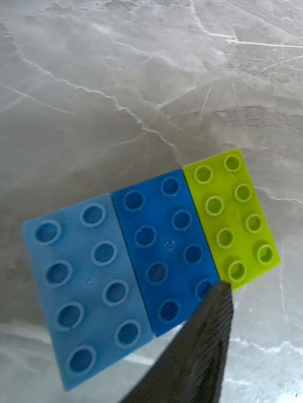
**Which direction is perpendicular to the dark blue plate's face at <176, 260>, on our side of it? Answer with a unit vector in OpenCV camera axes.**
x=0.01, y=-0.16, z=-0.99

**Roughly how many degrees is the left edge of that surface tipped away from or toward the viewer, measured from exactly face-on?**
5° toward.

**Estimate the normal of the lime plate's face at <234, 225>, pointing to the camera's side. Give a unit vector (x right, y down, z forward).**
x=-0.03, y=-0.14, z=-0.99

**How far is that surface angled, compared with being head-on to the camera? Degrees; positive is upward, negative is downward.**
4

